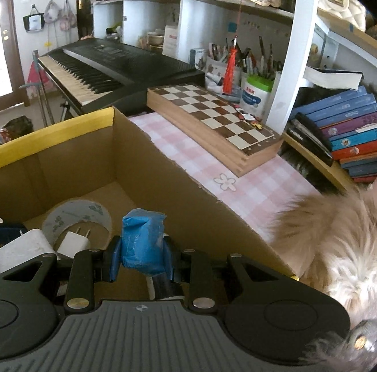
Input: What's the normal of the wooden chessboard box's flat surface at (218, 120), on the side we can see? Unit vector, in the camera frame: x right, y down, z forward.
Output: (0.19, -0.68, -0.70)
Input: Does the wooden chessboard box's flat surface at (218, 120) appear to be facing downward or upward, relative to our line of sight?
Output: Up
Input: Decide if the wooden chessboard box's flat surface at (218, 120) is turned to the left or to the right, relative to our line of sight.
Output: Right
